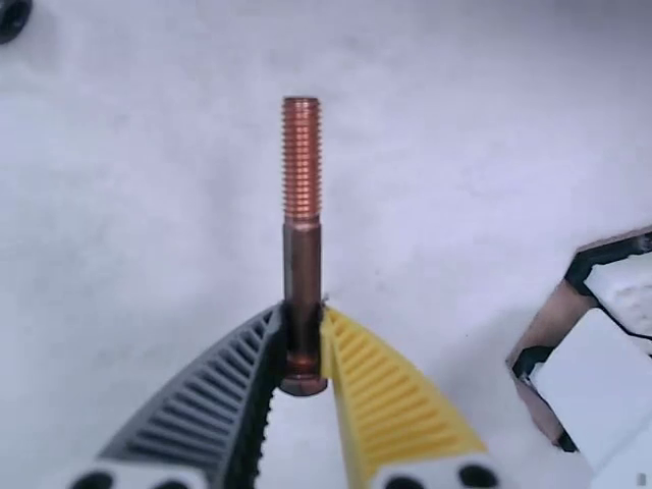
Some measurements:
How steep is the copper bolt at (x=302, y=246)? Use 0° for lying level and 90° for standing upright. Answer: 7°.
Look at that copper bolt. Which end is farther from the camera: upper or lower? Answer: The lower end.
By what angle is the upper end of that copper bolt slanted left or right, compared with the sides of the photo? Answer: 0°.
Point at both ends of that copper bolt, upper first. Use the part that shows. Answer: (x=301, y=97) and (x=303, y=396)
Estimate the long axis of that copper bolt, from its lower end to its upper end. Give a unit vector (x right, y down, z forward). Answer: x=0.01, y=-0.96, z=-0.28
